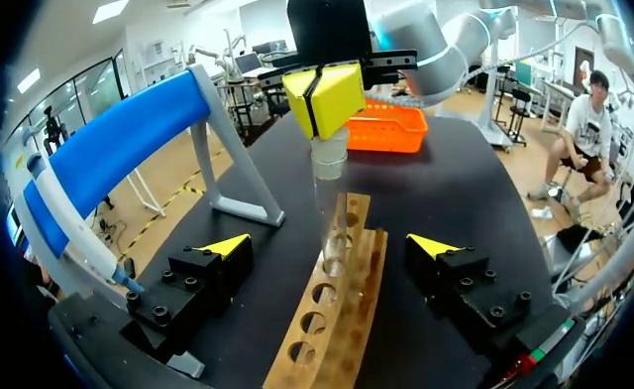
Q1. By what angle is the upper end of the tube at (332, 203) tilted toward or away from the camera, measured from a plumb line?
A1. away from the camera by 2°

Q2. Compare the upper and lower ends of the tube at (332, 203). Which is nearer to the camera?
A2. the upper end

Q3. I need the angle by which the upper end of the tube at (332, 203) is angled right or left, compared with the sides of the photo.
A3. left by 4°

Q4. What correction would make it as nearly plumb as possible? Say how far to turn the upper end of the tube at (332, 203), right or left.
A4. turn it left by 2°

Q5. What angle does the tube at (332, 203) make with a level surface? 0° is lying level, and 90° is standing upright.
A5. 87°

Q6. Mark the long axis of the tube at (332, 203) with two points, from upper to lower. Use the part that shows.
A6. (327, 129) and (337, 276)

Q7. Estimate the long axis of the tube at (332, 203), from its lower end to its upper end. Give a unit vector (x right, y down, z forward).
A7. (-0.09, -0.76, -0.65)

